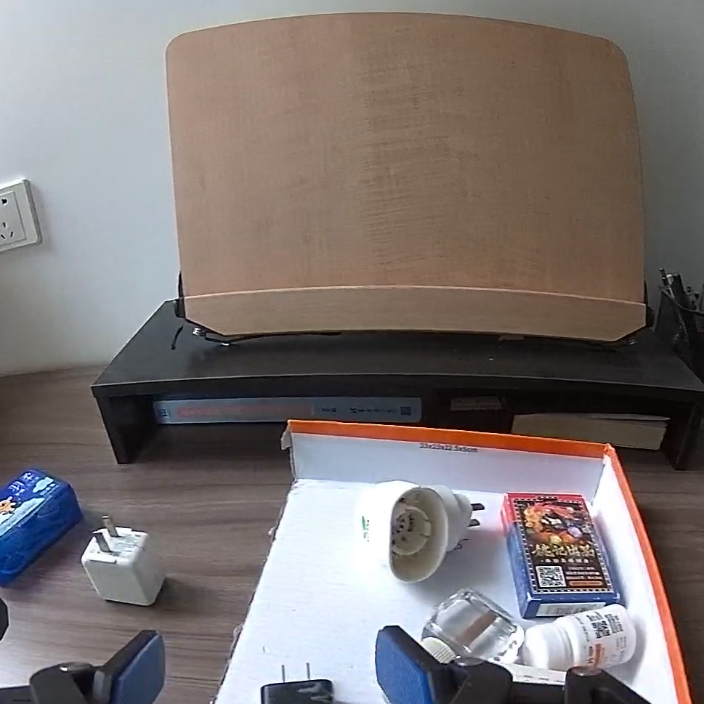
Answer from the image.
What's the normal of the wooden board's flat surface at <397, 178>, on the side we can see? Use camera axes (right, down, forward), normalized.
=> [-0.04, 0.17, -0.98]
